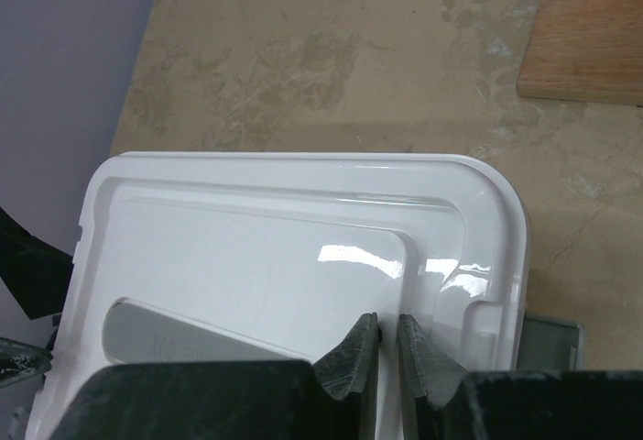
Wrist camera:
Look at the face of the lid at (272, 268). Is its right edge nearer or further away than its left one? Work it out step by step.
Normal (right, down, forward): (-0.59, -0.18, -0.79)
Result: nearer
